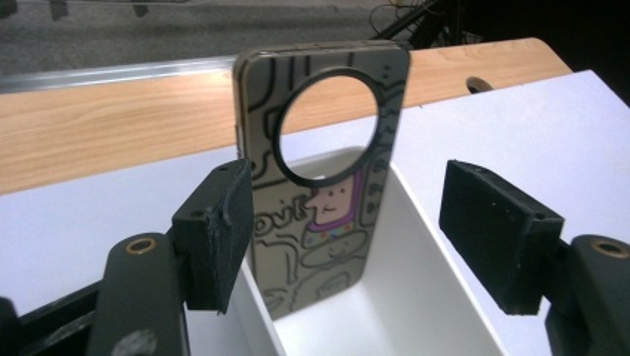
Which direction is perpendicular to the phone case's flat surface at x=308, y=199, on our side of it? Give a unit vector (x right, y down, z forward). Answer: (0.45, 0.53, -0.72)
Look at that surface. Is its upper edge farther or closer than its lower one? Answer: Closer.
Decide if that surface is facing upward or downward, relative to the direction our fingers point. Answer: Down.
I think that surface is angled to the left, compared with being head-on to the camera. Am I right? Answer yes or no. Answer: No.
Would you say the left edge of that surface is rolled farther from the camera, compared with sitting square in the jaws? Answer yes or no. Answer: No.
